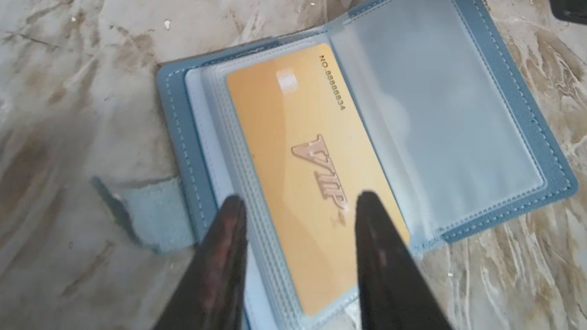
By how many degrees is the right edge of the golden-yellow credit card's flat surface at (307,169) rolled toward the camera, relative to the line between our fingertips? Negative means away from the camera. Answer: -24
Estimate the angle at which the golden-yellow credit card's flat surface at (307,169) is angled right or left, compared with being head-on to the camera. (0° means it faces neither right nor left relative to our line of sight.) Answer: 26 degrees right
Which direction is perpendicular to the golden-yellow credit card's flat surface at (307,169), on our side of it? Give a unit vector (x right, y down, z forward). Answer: (0.41, -0.13, -0.90)
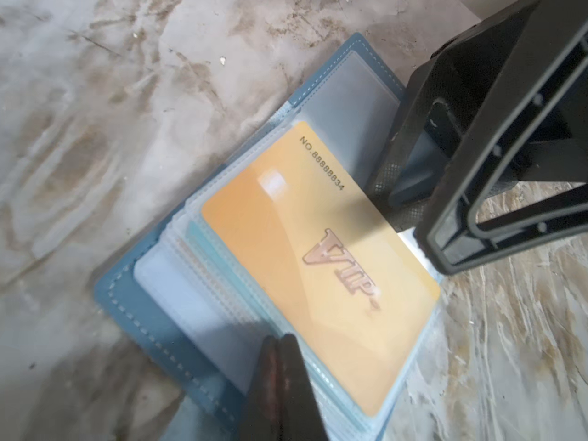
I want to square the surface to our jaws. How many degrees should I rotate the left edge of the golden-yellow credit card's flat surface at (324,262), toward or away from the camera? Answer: turn it 19 degrees away from the camera
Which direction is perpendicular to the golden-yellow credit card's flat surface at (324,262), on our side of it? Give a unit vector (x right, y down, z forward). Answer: (0.39, -0.19, -0.90)
